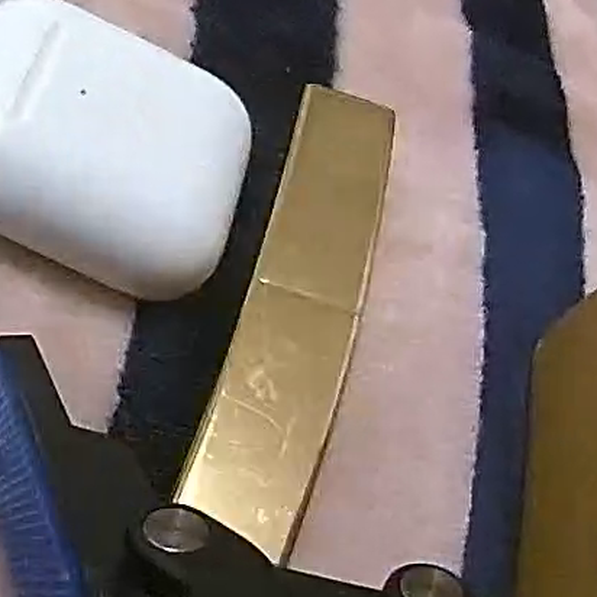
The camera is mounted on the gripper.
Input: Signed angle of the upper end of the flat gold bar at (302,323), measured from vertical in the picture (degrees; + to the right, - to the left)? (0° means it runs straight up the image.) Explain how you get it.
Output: Ends: upper (349,92); lower (232,549)
Result: 14
